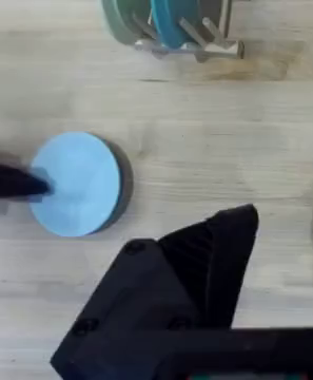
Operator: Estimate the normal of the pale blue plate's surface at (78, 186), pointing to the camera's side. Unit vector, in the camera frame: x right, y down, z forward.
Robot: [-0.48, -0.04, -0.88]
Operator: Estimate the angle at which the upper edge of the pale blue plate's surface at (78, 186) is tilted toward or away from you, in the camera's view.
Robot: 3° away from me.
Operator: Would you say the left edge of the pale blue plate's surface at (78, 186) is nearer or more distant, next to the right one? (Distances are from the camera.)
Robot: More distant.
